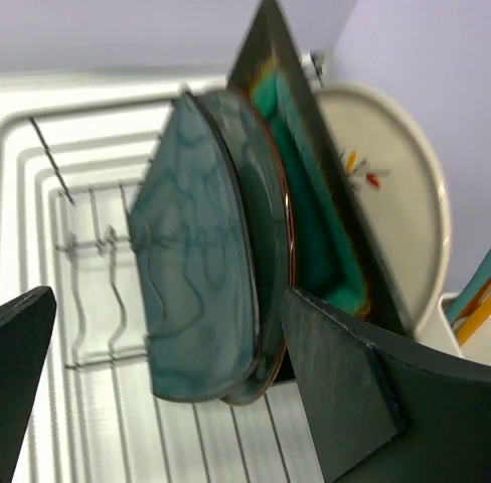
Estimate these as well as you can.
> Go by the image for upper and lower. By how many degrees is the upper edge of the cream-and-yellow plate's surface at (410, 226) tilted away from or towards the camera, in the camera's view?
away from the camera by 2°
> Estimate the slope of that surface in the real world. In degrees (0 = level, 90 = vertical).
71°
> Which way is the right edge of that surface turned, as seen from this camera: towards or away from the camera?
towards the camera
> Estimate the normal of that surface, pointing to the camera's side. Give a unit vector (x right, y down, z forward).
x=-0.83, y=-0.01, z=-0.55
